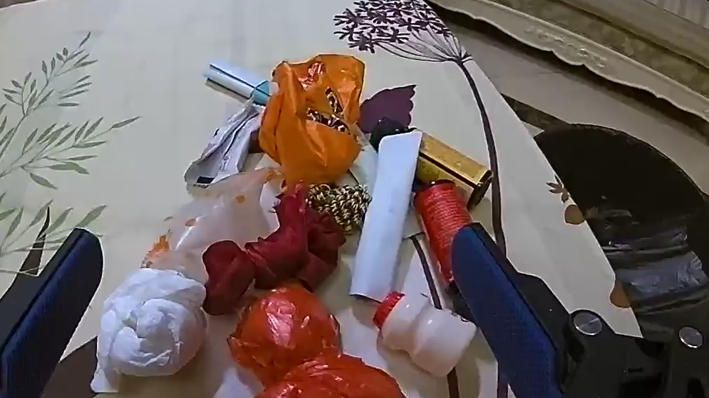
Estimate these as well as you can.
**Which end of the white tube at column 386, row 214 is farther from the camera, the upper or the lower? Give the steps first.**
Ends: upper column 401, row 128; lower column 369, row 299
Axis, lower to upper (right, down, forward): [0.19, -0.84, 0.51]
Result: Upper.

